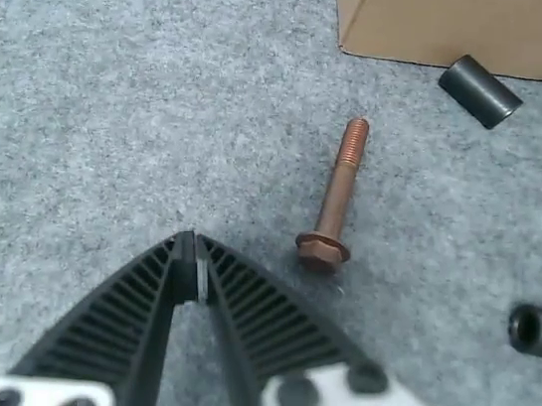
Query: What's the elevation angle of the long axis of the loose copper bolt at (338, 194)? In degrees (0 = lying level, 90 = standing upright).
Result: 7 degrees
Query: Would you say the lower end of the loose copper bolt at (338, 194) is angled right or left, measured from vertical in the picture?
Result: left
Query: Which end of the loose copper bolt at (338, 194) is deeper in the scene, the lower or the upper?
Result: upper
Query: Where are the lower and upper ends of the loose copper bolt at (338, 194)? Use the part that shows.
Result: (316, 270) and (361, 117)
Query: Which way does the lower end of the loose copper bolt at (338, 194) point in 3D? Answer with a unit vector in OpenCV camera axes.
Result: (-0.31, 0.79, -0.53)
